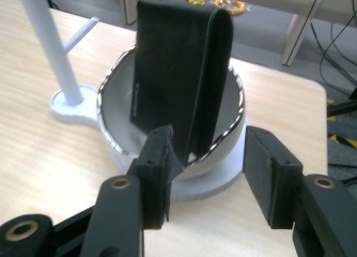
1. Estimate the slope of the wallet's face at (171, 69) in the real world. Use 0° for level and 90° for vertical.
68 degrees.
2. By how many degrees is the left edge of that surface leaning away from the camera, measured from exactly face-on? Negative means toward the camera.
47
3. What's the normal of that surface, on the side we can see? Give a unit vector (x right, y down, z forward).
(-0.71, 0.19, -0.68)
